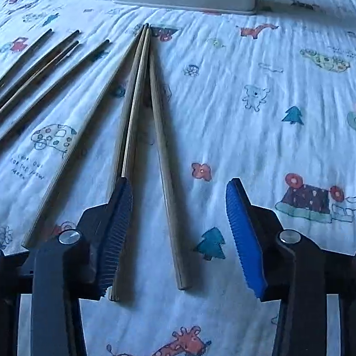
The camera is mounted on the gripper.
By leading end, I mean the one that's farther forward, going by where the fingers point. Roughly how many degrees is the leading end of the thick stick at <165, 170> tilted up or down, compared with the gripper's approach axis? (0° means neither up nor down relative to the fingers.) up by 33°
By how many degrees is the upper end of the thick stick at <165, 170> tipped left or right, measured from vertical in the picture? left by 8°
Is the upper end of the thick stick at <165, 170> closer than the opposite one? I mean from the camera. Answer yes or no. no
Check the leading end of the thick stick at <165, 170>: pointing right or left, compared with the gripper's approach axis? left
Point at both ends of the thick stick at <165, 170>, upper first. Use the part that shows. <150, 50> and <183, 290>
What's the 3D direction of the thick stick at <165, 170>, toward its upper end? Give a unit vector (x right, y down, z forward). (-0.14, -0.86, 0.49)
